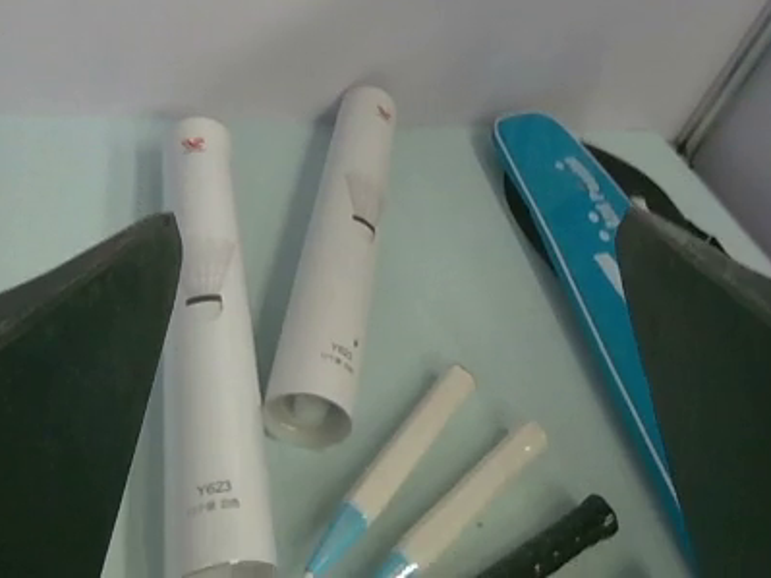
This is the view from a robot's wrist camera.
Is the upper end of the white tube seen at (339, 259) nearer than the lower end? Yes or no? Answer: No
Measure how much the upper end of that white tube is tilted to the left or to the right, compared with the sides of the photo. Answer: To the right by 12 deg
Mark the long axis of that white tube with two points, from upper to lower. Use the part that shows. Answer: (374, 88) and (301, 446)
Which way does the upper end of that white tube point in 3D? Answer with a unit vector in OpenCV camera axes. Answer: (0.09, -0.72, 0.69)
